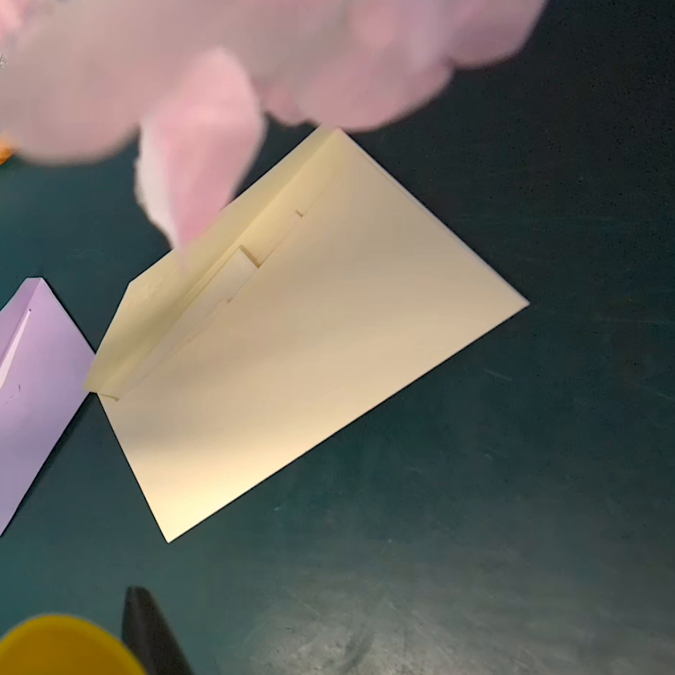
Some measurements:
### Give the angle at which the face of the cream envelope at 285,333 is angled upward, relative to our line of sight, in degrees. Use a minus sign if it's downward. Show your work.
Normal (right, down, forward): [-0.34, -0.04, -0.94]
Result: 3

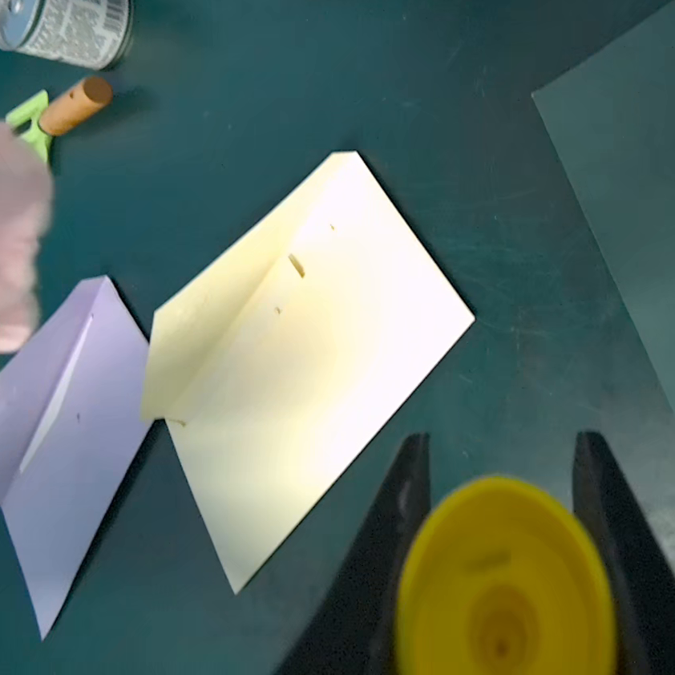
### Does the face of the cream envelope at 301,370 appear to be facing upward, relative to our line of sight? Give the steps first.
Normal (right, down, forward): [-0.67, 0.11, -0.73]
Result: no

